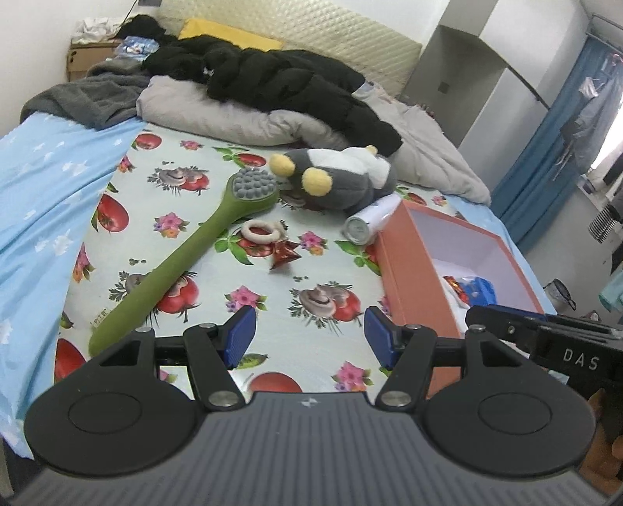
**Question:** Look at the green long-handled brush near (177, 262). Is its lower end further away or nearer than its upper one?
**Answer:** Nearer.

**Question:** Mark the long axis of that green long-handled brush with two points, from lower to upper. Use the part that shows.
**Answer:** (94, 359) and (270, 172)

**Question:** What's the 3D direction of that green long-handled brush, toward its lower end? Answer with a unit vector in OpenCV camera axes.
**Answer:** [-0.30, 0.59, -0.75]

